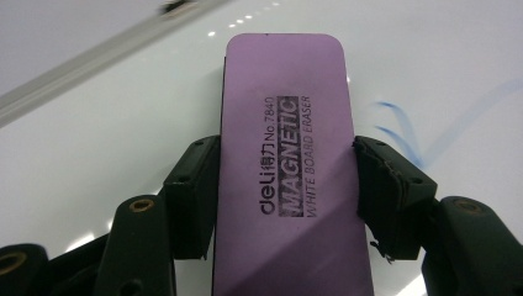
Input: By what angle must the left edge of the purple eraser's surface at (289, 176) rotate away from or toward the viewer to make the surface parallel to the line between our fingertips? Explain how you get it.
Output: Normal (right, down, forward): (0.01, -0.31, -0.95)
Line between the fingertips: (1.00, 0.00, 0.00)
Result: turn it 1° away from the viewer
